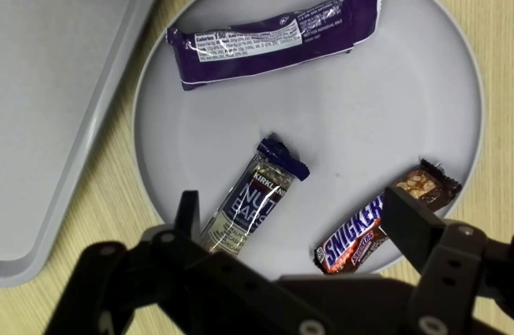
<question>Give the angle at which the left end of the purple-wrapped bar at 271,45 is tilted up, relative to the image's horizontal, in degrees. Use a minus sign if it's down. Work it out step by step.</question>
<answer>Ends: left 173,67; right 382,20
Result: -13</answer>
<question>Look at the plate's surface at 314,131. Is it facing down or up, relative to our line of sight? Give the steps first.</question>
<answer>Normal (right, down, forward): x=0.01, y=0.33, z=-0.94
Result: down</answer>
